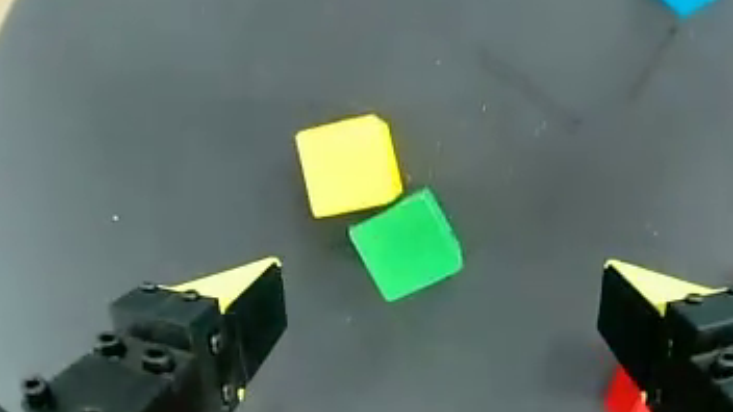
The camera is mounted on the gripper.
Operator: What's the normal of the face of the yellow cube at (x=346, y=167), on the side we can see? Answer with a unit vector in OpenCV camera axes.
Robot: [-0.16, 0.13, -0.98]
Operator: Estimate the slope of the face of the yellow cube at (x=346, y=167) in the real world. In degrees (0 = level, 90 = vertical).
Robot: 2 degrees
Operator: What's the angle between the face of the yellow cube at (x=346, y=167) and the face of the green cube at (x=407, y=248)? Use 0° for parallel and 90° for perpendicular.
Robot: 1 degree
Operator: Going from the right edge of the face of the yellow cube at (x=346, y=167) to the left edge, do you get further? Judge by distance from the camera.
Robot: Yes
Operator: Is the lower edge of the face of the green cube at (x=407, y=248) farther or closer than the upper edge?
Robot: Farther
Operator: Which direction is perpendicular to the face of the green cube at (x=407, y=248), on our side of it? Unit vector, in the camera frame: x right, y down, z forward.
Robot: [-0.18, 0.13, -0.98]
